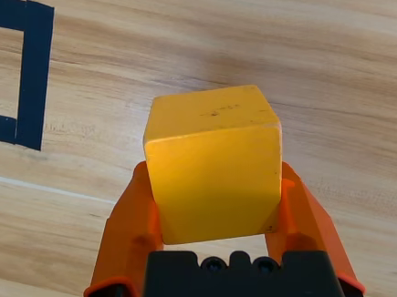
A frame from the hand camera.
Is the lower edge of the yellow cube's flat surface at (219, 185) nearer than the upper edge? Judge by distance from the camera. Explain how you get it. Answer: Normal (right, down, forward): [0.02, 0.43, -0.90]
Result: no
